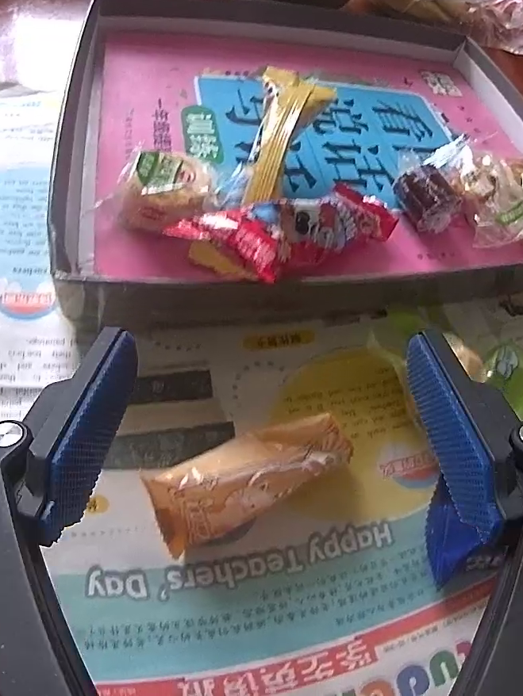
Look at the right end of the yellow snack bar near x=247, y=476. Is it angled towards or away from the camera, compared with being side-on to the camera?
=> Away.
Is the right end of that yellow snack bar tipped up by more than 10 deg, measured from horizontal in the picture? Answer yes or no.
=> Yes.
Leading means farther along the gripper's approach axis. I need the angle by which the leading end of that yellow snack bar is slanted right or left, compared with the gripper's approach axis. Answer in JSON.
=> {"direction": "right", "degrees": 55}
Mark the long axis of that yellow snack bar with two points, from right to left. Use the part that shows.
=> x=338, y=423 and x=153, y=522
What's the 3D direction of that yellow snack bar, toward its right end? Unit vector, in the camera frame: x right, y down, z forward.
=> x=0.82, y=-0.39, z=0.41
